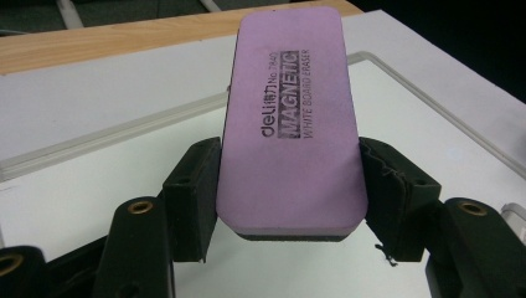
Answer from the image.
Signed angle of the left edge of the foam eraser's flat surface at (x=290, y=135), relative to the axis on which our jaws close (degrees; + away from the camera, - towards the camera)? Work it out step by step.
Normal (right, down, forward): [-0.07, -0.44, -0.90]
Line between the fingertips: [1.00, 0.00, 0.00]
Result: 4
